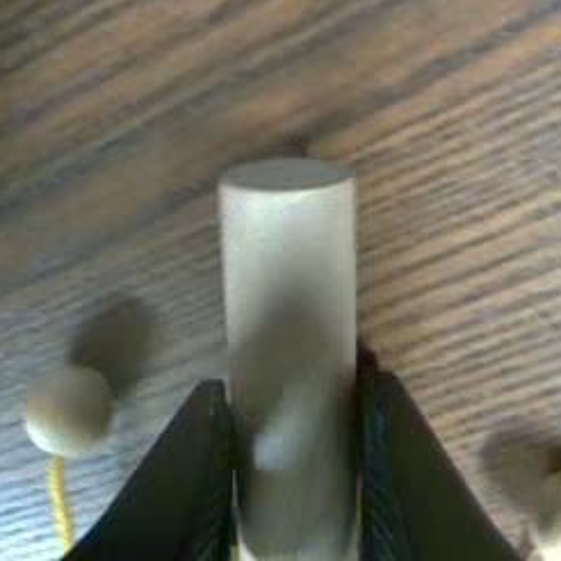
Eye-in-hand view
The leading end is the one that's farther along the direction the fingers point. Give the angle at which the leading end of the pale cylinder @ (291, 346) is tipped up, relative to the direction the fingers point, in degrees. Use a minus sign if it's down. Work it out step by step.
Ends: upper (288, 160); lower (295, 557)
Axis, lower to upper (right, down, forward): x=-0.02, y=-0.97, z=-0.23
Fingers: x=0.00, y=-0.57, z=0.82
Result: 69
